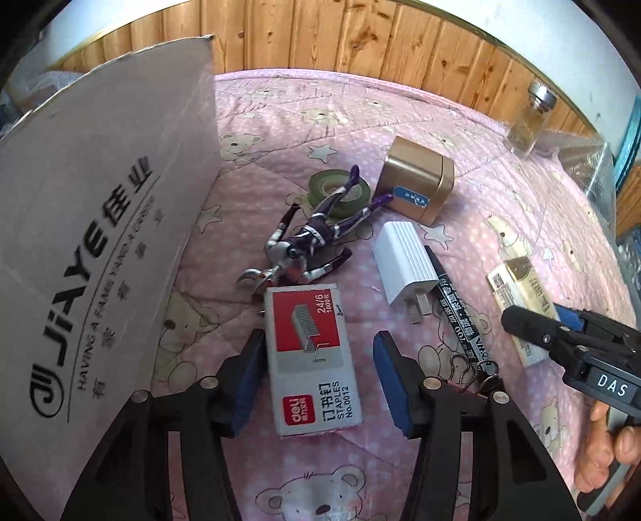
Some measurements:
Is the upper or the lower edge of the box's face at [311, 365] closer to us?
lower
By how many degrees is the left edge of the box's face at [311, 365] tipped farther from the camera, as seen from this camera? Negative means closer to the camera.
-7
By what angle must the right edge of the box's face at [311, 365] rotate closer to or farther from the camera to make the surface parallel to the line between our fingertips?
turn it 8 degrees closer to the camera
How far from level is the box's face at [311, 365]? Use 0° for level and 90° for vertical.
3 degrees
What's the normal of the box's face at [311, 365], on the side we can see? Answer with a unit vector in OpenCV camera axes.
(0.15, -0.54, -0.83)
